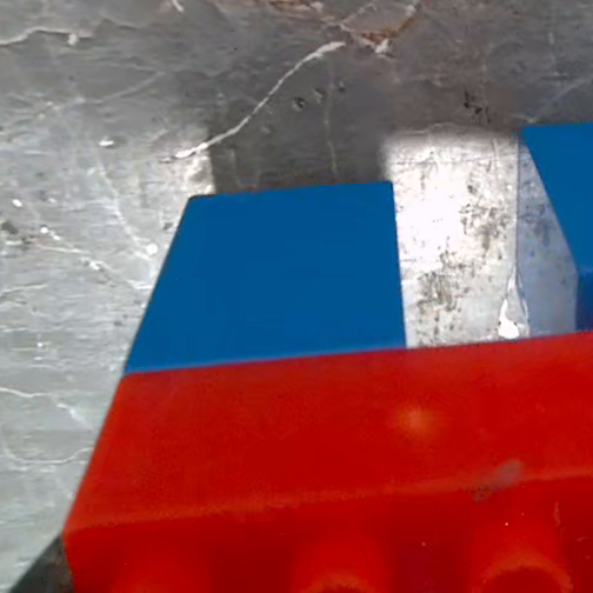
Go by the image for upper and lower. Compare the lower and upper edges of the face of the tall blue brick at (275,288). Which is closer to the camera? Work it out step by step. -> Normal (right, down, forward): [-0.06, -0.84, -0.54]
Result: the lower edge
